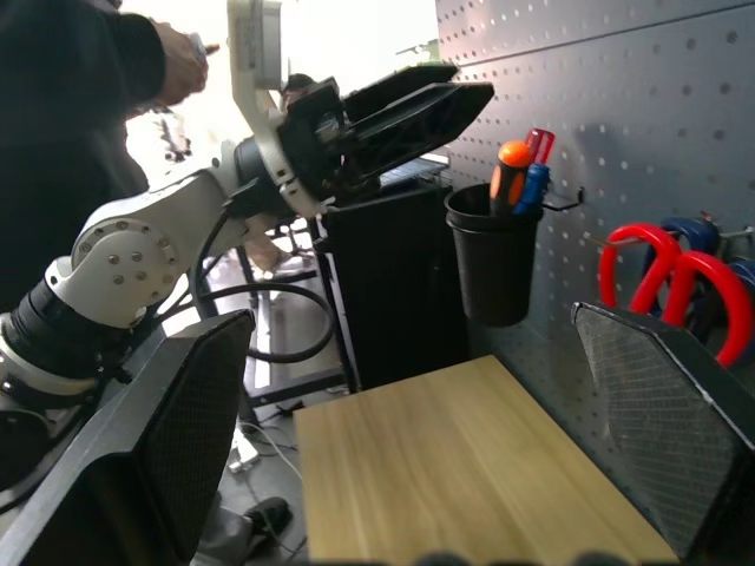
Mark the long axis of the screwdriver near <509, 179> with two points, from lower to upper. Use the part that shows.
<499, 216> and <519, 140>
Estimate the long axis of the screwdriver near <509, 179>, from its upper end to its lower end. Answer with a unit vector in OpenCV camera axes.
x=-0.08, y=0.81, z=0.58
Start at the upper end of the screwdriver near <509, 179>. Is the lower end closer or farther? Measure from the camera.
Farther
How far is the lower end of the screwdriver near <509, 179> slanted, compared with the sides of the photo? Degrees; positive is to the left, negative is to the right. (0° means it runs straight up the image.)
14
